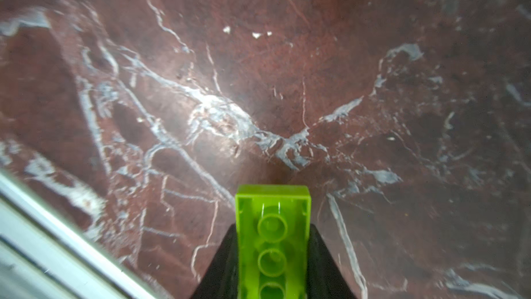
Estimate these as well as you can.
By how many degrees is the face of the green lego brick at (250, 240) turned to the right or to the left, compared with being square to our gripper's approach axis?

left by 2°

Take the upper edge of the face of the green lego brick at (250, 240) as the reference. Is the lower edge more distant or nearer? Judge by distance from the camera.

more distant

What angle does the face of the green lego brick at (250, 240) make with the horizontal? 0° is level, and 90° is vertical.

6°

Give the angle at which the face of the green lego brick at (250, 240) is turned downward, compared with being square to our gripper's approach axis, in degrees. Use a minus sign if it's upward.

-19

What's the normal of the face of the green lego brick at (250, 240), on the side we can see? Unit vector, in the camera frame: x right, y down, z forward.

x=-0.08, y=0.25, z=-0.97

